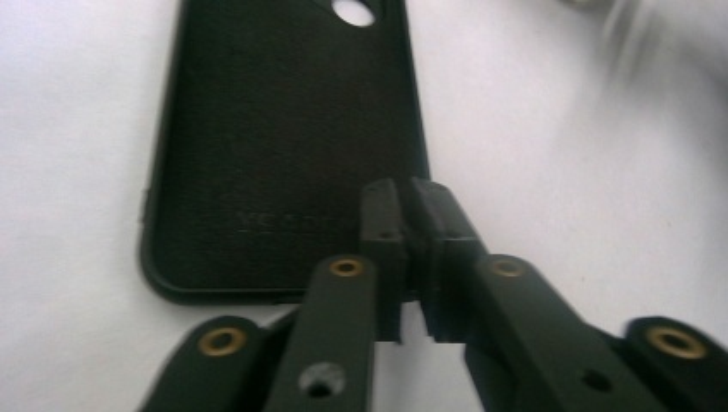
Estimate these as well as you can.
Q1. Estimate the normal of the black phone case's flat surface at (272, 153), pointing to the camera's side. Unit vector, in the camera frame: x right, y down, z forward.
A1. x=0.33, y=-0.38, z=-0.86

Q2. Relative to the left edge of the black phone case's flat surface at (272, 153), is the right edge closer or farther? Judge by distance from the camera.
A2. Farther

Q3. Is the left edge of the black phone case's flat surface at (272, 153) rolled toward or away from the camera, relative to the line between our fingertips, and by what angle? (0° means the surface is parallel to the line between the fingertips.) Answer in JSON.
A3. {"direction": "toward", "degrees": 19}

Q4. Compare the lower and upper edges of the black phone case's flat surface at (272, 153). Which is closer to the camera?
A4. Lower

